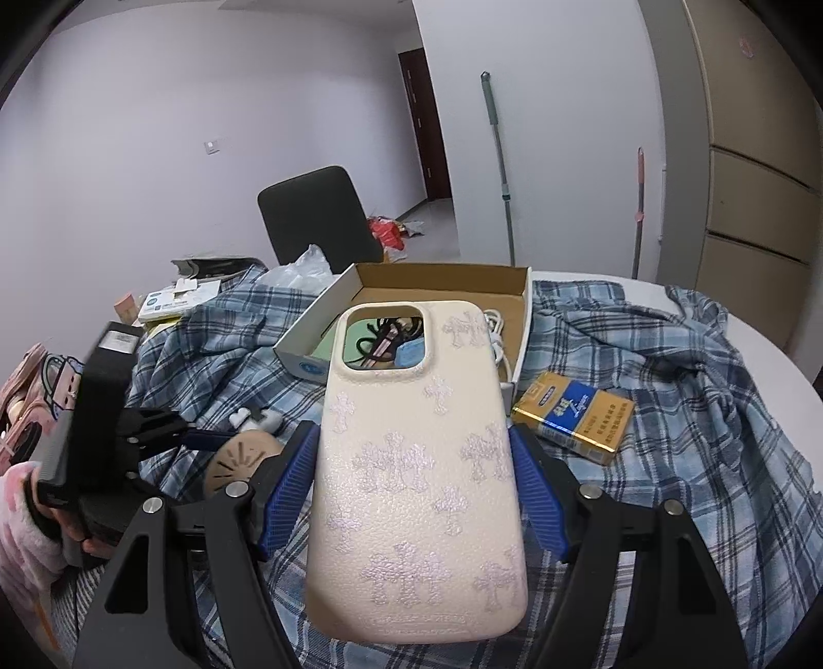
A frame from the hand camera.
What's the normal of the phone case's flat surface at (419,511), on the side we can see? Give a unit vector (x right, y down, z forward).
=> [-0.03, -0.71, -0.71]
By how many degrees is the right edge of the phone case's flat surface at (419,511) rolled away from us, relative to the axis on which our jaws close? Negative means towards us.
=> -2
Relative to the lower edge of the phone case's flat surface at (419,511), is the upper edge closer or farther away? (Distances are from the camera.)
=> farther away
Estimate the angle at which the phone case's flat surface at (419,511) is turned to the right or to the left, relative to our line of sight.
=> 0 deg
